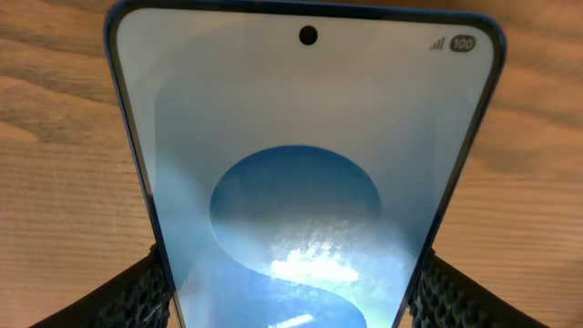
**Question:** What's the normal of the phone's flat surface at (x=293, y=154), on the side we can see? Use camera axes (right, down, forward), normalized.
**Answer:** x=-0.02, y=0.47, z=-0.88

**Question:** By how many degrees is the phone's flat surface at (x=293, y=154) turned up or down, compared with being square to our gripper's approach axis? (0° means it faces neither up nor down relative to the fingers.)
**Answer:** Down by 2°.

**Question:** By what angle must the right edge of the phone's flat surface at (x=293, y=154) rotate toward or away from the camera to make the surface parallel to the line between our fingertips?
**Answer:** Turn it away from the camera by 1°.

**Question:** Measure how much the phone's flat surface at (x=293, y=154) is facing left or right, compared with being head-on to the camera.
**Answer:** Left by 1°.

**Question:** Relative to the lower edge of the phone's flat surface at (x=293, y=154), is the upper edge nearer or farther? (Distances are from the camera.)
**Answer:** Nearer.

